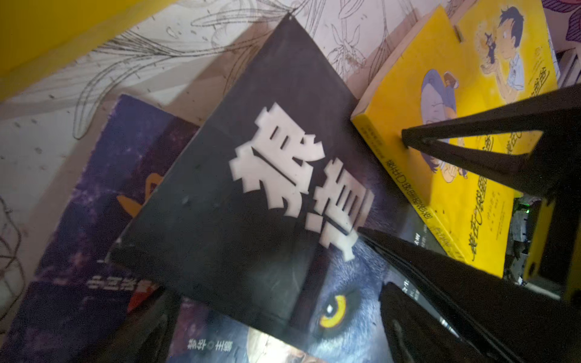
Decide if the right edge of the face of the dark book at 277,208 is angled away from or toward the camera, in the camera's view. away
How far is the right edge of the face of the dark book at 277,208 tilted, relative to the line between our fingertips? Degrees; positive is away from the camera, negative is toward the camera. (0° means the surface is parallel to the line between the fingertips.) 28
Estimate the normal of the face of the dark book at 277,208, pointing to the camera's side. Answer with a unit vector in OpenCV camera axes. [0.52, -0.08, -0.85]
